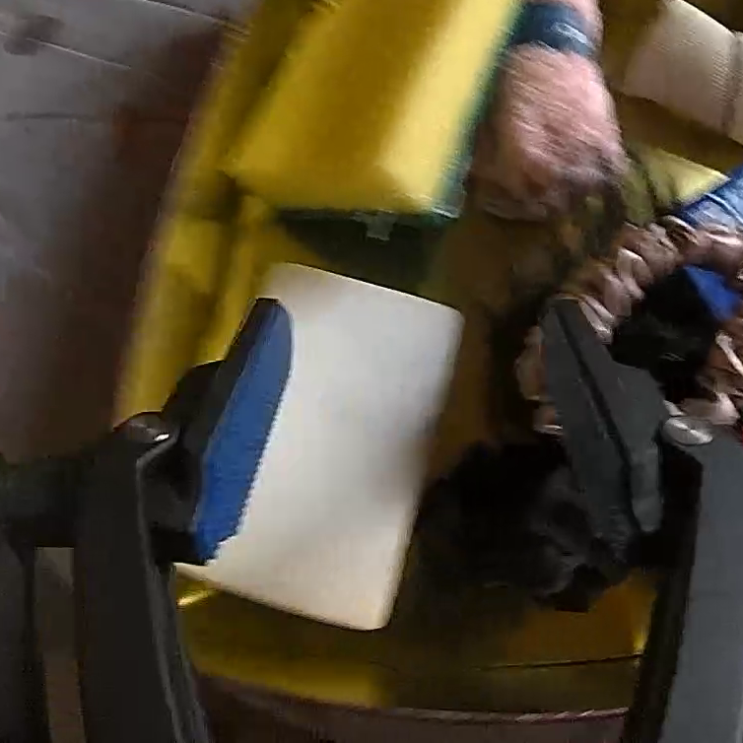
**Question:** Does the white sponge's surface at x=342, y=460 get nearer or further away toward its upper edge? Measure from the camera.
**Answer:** Further away.

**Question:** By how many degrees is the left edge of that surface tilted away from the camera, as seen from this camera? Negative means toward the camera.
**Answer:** -1

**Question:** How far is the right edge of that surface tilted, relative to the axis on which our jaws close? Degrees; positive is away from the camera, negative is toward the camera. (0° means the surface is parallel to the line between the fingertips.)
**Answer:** 6

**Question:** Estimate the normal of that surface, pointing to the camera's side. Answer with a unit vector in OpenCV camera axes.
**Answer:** (0.05, -0.29, -0.96)

